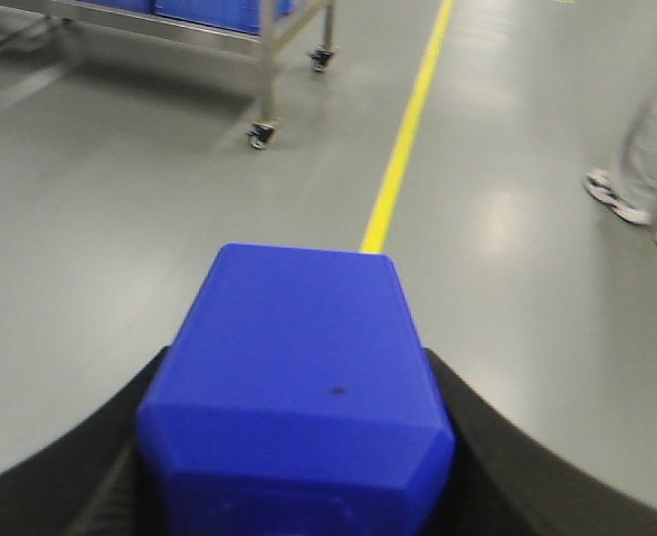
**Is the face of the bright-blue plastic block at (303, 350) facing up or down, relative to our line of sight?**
up

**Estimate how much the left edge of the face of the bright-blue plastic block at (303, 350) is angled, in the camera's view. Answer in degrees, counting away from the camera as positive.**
-6

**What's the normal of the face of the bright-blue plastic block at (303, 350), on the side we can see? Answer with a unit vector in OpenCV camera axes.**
[0.08, -0.88, -0.47]

